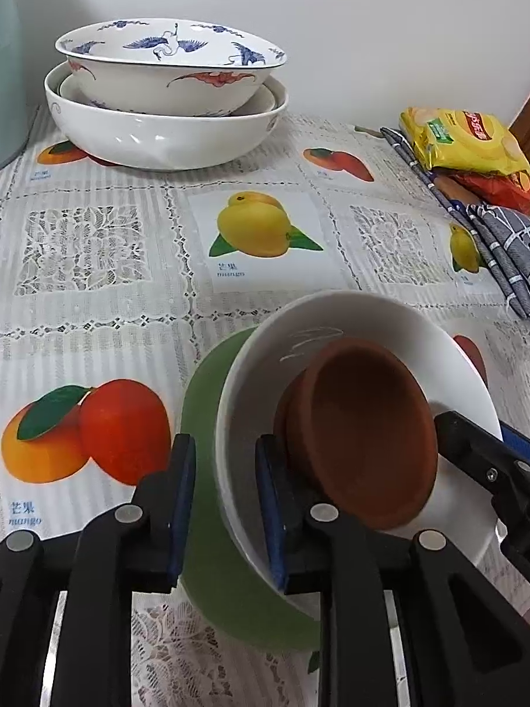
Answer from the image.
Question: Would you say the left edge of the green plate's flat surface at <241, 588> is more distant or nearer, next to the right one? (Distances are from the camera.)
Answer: nearer

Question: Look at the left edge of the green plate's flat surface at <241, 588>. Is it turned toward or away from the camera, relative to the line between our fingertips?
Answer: toward

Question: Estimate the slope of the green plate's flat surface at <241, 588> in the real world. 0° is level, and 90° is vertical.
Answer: 5 deg

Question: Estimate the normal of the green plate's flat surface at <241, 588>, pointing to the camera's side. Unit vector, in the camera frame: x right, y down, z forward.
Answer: [0.26, -0.38, -0.89]

